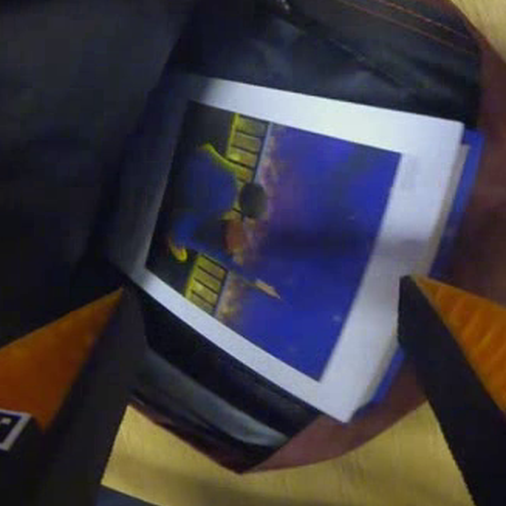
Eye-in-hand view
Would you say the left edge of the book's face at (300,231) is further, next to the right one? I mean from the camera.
Yes.

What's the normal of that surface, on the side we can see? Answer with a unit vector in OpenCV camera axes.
(-0.64, 0.08, -0.76)

